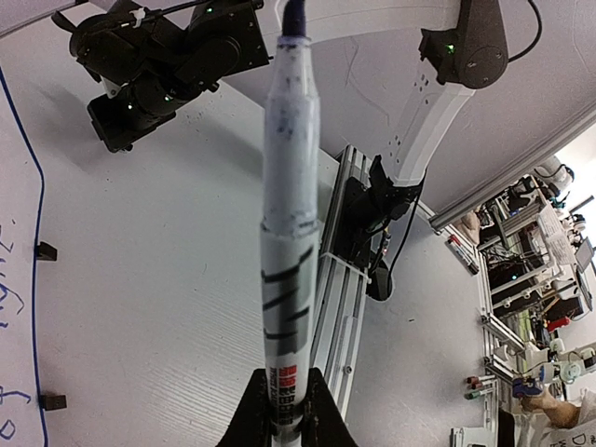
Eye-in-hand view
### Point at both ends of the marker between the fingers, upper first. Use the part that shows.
(294, 0) and (283, 446)

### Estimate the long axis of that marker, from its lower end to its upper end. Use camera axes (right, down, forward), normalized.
[0.03, -0.95, -0.30]

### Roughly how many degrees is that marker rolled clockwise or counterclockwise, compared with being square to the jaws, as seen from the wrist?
CW by 2 degrees

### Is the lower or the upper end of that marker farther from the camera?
lower

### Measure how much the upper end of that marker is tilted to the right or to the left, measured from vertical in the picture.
right by 1 degree

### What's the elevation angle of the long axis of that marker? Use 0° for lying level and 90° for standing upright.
43 degrees

